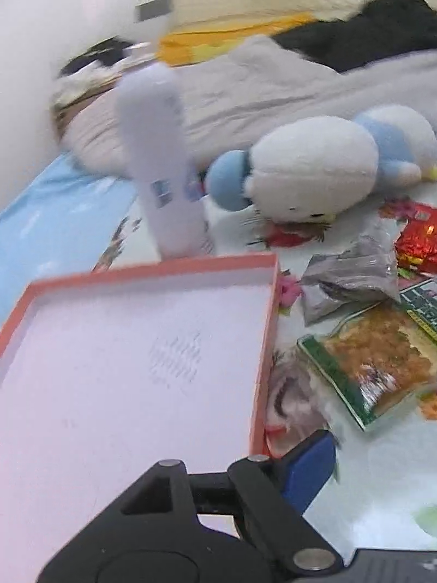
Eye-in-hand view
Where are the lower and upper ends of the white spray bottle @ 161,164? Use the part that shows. 187,262 and 145,66
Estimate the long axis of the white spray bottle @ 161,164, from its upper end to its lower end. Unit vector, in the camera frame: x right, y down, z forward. x=0.26, y=0.76, z=0.60
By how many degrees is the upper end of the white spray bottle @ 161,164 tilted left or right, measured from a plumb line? 0°
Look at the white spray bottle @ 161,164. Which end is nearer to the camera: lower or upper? the upper end
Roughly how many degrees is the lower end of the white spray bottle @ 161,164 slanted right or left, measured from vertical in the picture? right by 12°
